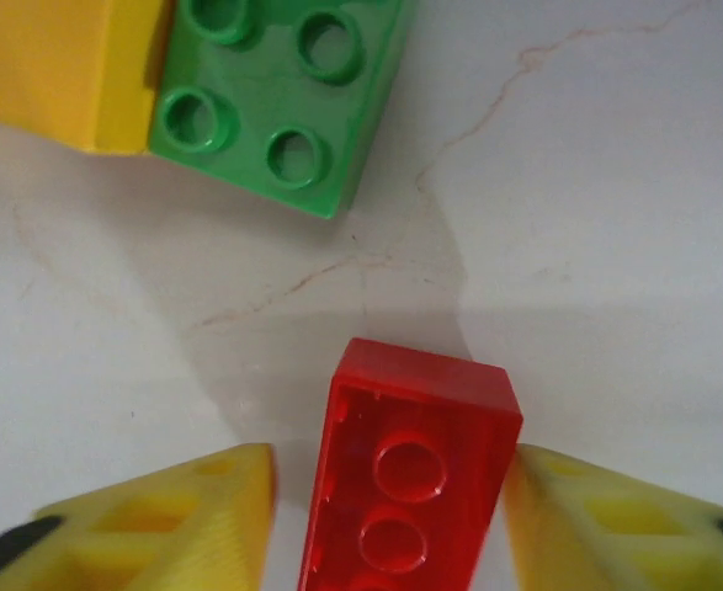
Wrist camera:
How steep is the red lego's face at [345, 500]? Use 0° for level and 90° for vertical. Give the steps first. Normal (right, down, forward): [-0.12, 0.26, -0.96]
Up: [-0.14, 0.26, -0.95]
Result: 1 degree
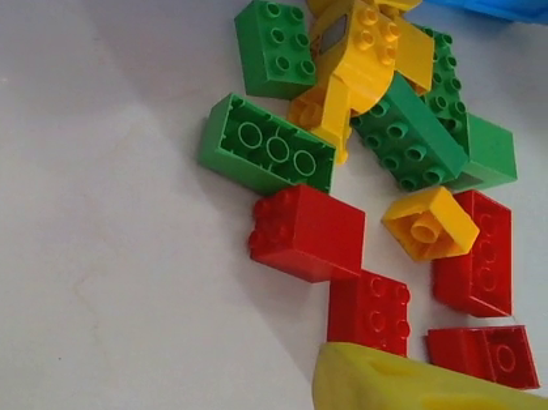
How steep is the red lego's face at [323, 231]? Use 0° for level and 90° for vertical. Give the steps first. Normal (right, down, forward): [0.59, -0.24, -0.77]
Up: [0.59, -0.23, -0.77]
Result: 1 degree
